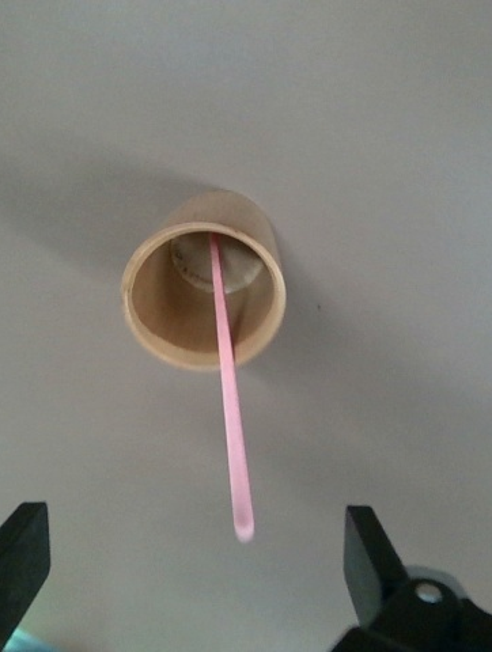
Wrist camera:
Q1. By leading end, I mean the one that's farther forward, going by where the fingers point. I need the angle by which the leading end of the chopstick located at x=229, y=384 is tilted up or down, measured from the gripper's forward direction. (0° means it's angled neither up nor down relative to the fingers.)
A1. 45° up.

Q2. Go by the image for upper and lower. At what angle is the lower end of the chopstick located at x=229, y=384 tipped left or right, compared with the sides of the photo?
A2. 6° right.

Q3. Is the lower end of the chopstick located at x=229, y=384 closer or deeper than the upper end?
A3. Closer.

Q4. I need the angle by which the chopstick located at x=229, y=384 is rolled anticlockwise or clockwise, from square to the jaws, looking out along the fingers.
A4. 7° anticlockwise.

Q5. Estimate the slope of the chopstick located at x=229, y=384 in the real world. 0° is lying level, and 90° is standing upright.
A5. 58°.

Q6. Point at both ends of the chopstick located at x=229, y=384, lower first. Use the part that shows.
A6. x=246, y=542 and x=212, y=234

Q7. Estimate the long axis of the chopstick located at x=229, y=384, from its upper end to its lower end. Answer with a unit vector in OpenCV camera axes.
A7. x=0.11, y=0.78, z=-0.61

